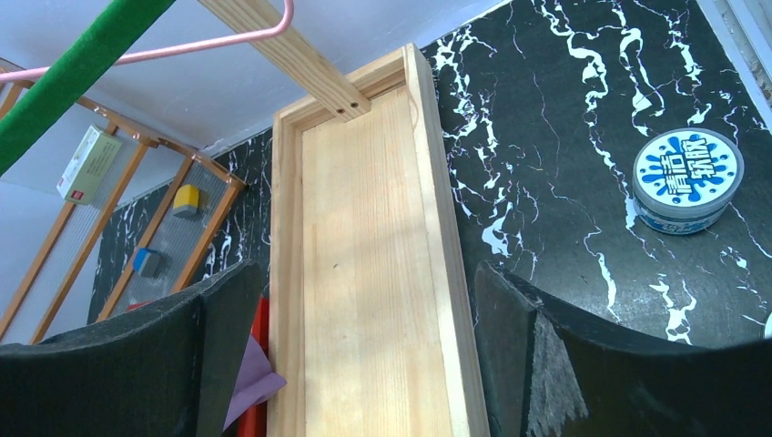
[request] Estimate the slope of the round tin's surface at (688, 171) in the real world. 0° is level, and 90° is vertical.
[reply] 1°.
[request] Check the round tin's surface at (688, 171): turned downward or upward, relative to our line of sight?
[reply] Upward.
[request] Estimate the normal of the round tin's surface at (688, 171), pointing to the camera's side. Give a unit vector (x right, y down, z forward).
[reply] [-0.52, -0.28, -0.81]
